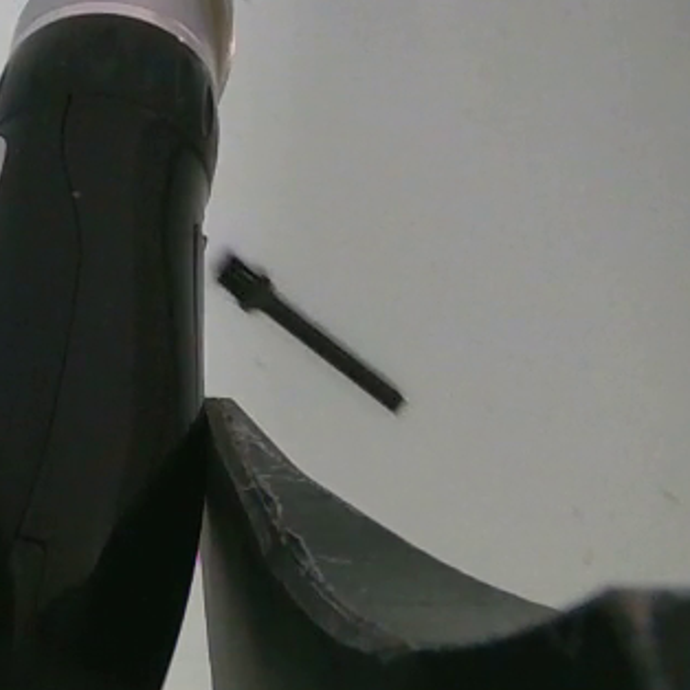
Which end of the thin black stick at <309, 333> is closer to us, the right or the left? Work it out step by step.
Ends: left <219, 263>; right <403, 407>
Axis, right to left (right, down, forward): [-0.73, -0.59, -0.34]
Result: left
